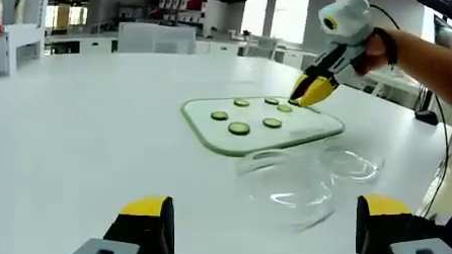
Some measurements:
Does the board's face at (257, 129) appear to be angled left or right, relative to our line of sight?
right

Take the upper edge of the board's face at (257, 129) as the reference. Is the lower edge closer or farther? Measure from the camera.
closer

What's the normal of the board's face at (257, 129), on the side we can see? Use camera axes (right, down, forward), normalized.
(0.10, -0.90, -0.42)

